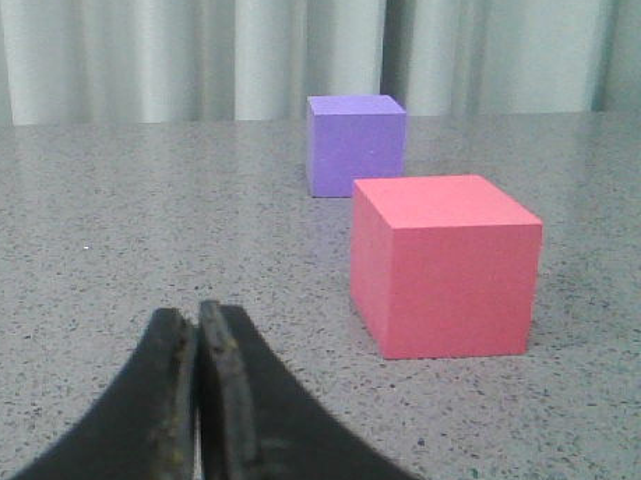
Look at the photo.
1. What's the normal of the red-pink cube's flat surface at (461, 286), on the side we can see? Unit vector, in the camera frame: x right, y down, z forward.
[0.18, 0.41, -0.89]
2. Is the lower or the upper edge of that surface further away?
the lower edge
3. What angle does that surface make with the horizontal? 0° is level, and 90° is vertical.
89 deg
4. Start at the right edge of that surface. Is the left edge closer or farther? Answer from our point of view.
closer
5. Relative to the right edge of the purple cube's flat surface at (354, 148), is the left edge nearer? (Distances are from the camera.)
yes
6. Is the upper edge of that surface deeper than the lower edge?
no
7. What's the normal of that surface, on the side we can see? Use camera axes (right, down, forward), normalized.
[0.11, 0.42, -0.90]
